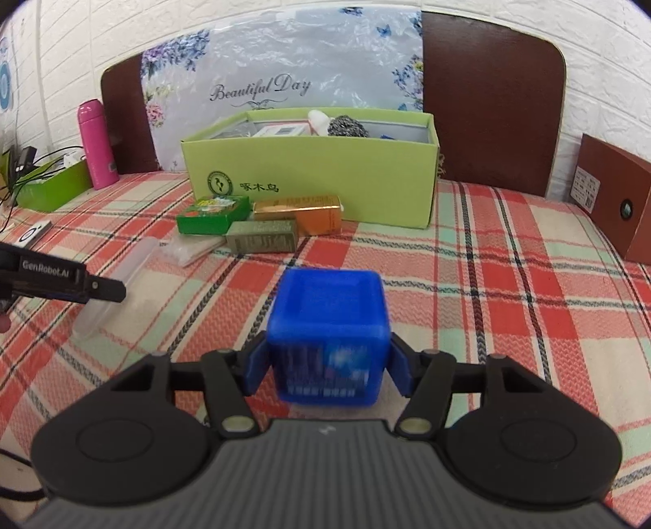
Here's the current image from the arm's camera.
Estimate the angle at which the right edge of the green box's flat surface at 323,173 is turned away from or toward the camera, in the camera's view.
Toward by 18 degrees.
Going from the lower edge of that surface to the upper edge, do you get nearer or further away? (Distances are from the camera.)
Nearer.
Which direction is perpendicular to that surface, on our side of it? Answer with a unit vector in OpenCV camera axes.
x=-0.28, y=0.63, z=-0.72
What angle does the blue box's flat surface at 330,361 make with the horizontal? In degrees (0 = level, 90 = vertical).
76 degrees.
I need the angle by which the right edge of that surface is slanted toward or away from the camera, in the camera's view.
Toward by 4 degrees.
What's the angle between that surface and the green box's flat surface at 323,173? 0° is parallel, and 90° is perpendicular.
21 degrees.
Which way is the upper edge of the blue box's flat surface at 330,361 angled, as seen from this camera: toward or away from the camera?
Toward.
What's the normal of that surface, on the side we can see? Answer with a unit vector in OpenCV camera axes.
x=-0.06, y=0.41, z=-0.91
